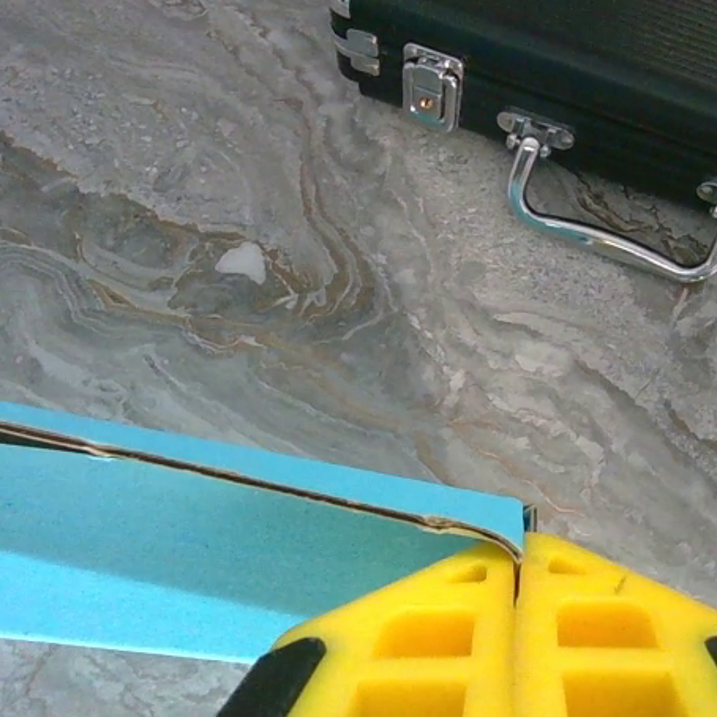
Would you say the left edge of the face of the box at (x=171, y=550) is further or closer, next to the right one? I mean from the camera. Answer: Further
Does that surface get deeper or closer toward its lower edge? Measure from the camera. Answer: Deeper
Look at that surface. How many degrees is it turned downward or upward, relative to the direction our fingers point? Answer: 0 degrees
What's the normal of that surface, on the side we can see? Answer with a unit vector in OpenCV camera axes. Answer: (-0.21, 0.46, -0.86)
